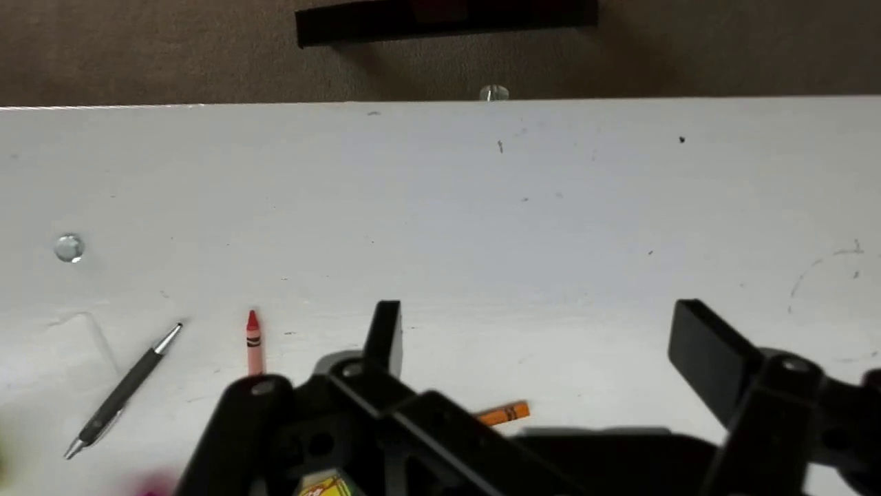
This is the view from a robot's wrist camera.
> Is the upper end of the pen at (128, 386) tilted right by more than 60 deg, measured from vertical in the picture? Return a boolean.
false
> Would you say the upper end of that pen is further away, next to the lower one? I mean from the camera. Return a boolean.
false
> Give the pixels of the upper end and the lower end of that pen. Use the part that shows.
(180, 322) and (68, 460)
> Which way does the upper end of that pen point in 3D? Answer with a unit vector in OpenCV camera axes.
(0.65, -0.76, -0.09)
